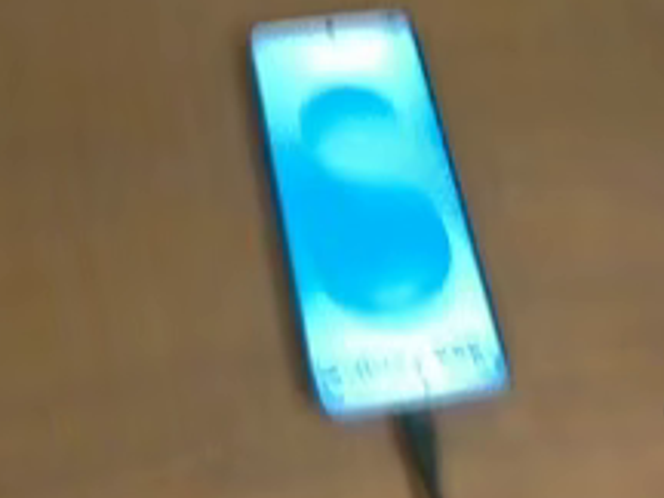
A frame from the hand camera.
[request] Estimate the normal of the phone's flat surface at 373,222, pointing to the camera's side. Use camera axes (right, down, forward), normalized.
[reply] [0.15, -0.30, -0.94]
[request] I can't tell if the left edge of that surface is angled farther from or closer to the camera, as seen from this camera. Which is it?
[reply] Closer to the camera
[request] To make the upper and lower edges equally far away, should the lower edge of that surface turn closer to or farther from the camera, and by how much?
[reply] Turn it farther from the camera by 19°
